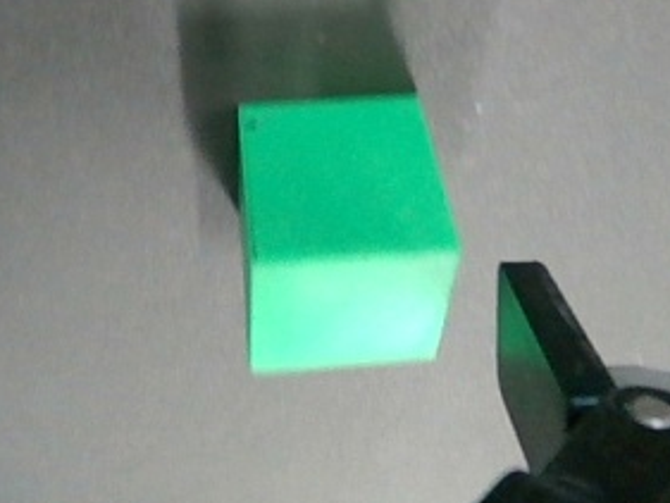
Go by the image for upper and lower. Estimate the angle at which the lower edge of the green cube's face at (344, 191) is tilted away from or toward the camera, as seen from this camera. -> Toward by 31°
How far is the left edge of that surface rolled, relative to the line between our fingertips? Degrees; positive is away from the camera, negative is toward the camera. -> -1
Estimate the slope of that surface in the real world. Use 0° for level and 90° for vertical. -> 83°
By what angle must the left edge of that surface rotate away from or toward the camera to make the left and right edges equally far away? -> Turn it away from the camera by 4°
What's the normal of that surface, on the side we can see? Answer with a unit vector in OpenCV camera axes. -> (0.05, -0.46, -0.88)
